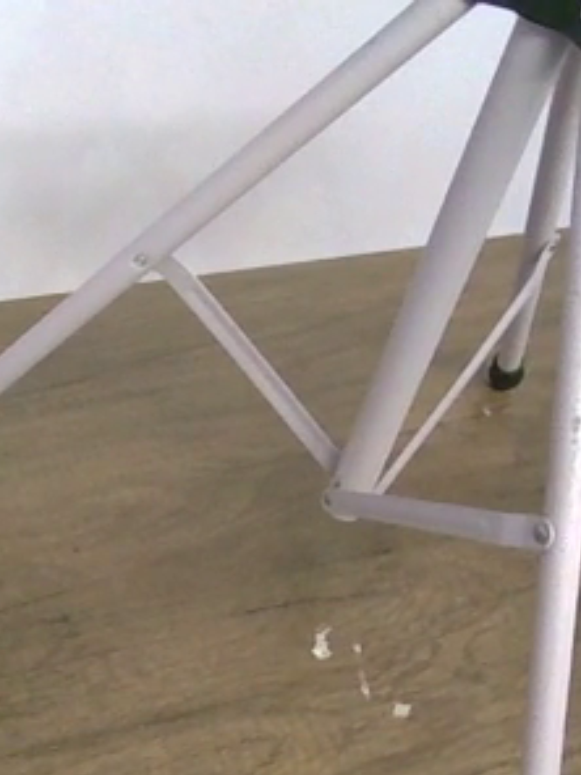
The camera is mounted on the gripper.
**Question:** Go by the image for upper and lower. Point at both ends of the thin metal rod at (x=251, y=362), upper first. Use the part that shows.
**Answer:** (x=164, y=257) and (x=336, y=465)

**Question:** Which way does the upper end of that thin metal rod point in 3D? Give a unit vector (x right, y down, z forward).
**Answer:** x=-0.59, y=-0.71, z=-0.39

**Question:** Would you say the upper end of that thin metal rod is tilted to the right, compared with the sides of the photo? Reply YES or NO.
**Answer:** NO

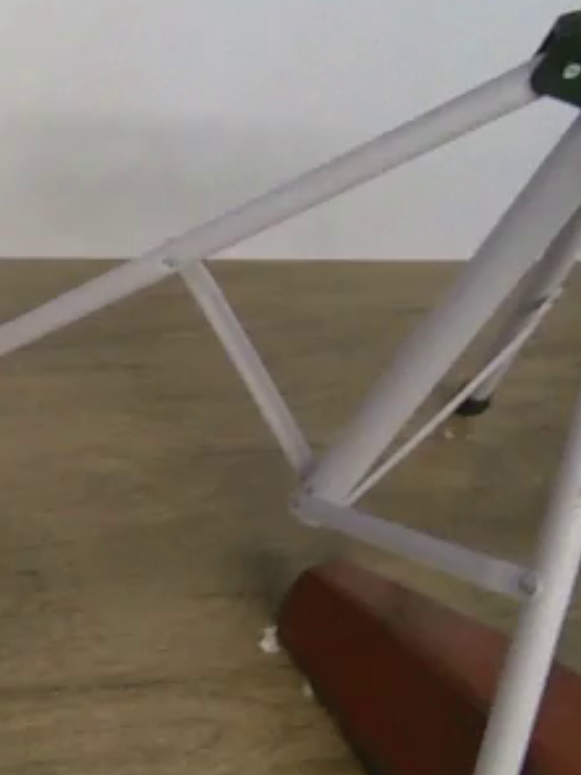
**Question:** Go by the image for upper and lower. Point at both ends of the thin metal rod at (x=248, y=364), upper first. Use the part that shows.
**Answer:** (x=188, y=260) and (x=309, y=470)

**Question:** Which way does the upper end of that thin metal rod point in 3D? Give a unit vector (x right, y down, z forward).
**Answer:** x=-0.42, y=-0.77, z=-0.49

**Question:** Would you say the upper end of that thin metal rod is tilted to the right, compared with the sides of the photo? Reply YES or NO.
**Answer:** NO

